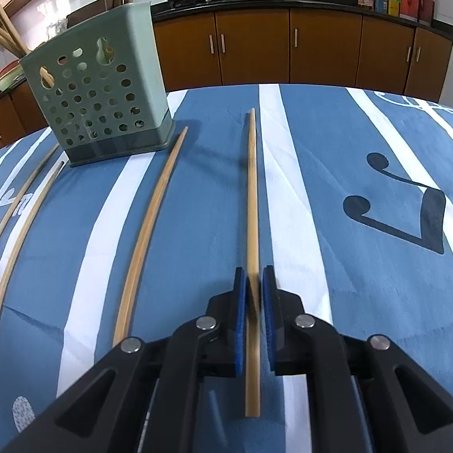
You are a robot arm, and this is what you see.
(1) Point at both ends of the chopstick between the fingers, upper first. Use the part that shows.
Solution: (x=252, y=108) and (x=253, y=417)
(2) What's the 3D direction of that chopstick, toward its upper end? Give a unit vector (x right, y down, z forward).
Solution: x=0.06, y=-0.79, z=0.61
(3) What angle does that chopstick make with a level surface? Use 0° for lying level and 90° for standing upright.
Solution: 0°
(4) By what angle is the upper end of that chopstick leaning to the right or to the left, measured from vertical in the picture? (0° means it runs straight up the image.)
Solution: 0°
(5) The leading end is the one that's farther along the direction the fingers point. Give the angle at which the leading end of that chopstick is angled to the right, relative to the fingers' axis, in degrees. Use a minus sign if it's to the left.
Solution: -1
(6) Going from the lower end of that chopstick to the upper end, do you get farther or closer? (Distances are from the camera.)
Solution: farther
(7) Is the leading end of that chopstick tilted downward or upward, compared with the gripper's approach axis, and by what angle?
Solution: up by 35°
